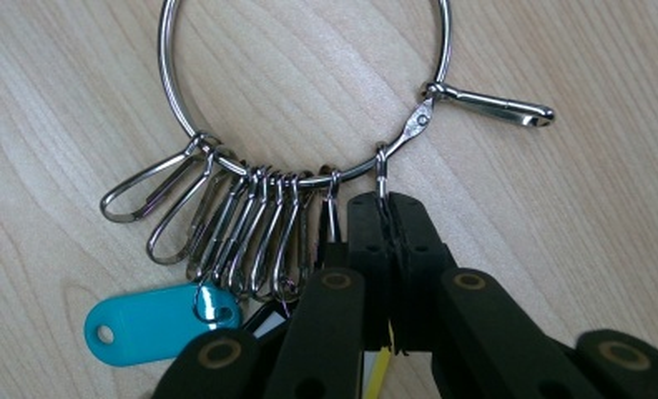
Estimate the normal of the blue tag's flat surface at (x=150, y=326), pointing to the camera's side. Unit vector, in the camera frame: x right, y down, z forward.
[-0.04, 0.04, -1.00]

